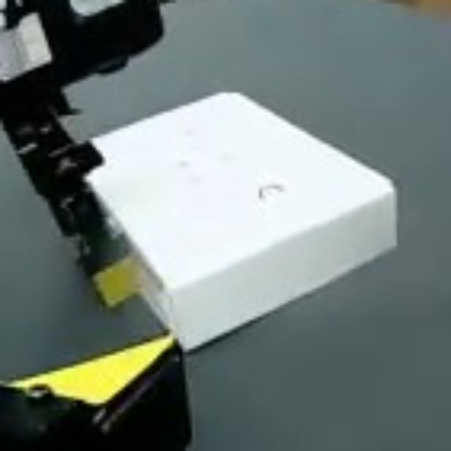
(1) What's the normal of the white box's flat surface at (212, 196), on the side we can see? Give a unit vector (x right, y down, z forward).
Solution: [-0.19, -0.84, -0.51]
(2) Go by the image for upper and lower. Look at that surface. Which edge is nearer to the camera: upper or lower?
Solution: lower
